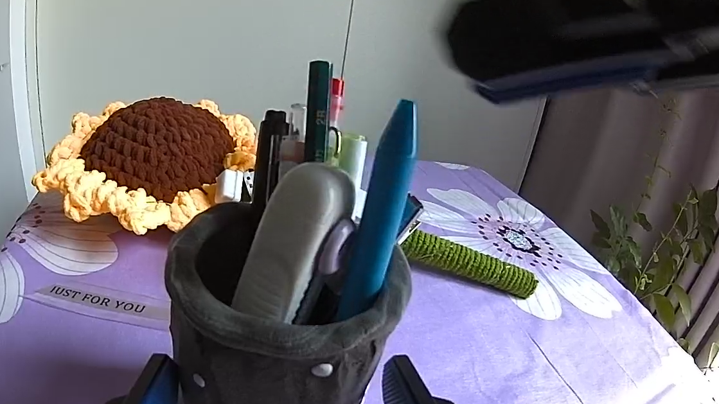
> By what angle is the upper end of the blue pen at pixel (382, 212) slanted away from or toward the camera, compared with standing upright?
9° away from the camera.
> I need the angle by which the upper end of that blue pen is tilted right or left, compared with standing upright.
0°.
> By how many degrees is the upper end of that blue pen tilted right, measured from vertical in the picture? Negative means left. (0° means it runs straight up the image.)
14
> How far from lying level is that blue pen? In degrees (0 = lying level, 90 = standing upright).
80°.
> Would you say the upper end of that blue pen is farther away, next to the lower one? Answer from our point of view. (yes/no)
No.
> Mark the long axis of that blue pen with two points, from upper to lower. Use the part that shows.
(407, 100) and (351, 325)
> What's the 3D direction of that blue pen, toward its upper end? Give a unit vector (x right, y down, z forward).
x=0.22, y=-0.94, z=-0.25
